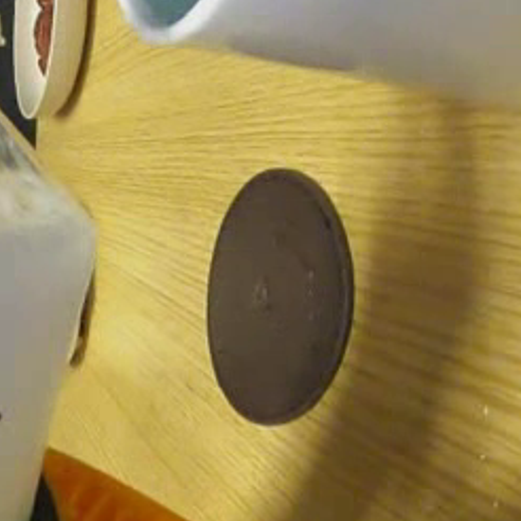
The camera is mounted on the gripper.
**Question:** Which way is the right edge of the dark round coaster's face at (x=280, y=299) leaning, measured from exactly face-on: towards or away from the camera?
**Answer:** towards the camera

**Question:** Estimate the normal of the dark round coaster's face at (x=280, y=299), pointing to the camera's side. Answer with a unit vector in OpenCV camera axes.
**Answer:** [-0.82, 0.07, -0.56]

